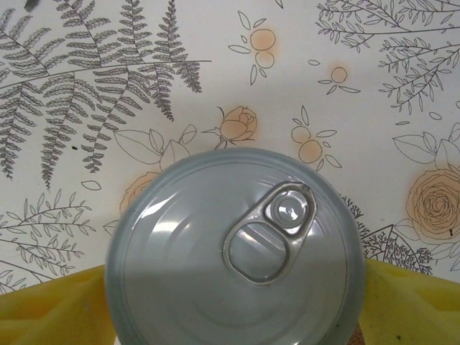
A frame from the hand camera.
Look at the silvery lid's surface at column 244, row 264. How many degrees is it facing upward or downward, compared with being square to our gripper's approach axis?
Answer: 25 degrees up
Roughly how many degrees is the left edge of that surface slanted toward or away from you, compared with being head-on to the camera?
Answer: 8 degrees toward
